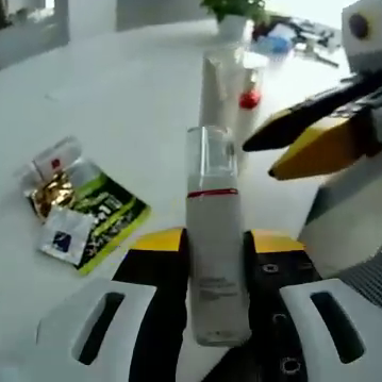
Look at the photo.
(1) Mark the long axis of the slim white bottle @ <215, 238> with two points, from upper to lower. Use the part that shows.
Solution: <212, 125> and <219, 347>
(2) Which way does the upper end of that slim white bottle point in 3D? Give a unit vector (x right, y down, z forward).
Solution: (0.01, -0.96, 0.27)
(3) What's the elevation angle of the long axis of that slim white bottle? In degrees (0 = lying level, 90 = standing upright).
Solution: 24°.
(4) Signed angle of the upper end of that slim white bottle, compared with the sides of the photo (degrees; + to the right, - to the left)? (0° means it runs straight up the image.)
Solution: -2
